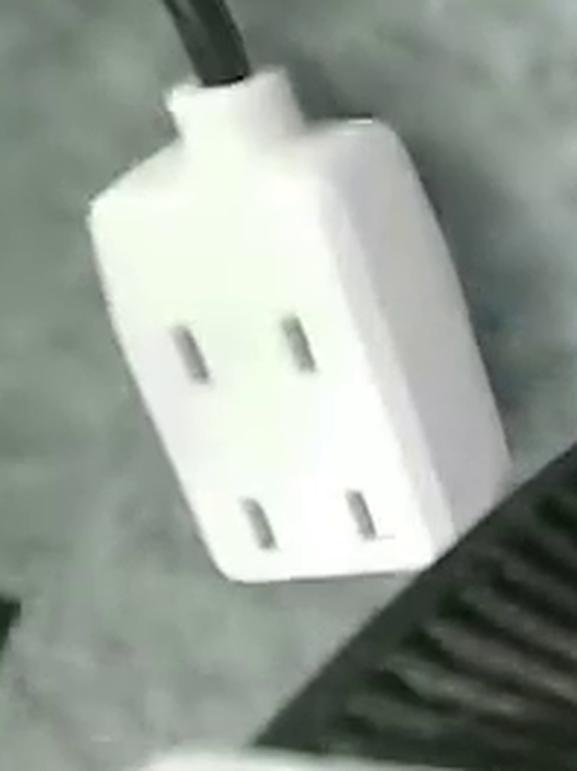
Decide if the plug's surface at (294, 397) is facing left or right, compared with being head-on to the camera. Left.
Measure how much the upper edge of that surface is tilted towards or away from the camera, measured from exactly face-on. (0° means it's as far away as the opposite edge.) Towards by 36°.
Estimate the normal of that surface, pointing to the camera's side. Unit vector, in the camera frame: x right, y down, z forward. (-0.40, 0.53, -0.74)
